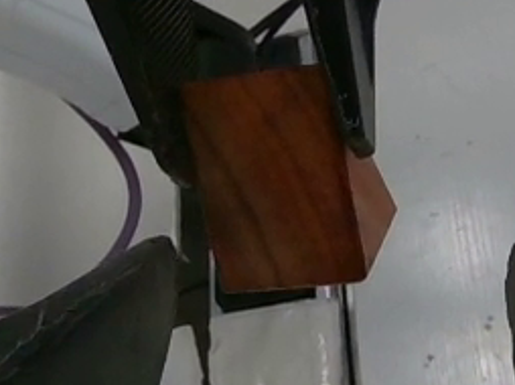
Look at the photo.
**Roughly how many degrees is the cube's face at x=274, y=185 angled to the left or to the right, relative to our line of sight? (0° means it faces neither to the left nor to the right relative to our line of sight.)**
left by 12 deg

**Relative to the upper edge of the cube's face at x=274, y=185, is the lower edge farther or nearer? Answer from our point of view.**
farther

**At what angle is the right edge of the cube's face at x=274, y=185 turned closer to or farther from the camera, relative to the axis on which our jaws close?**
closer by 5 deg

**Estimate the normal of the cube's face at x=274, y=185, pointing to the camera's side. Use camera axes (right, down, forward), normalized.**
(-0.23, 0.26, -0.94)

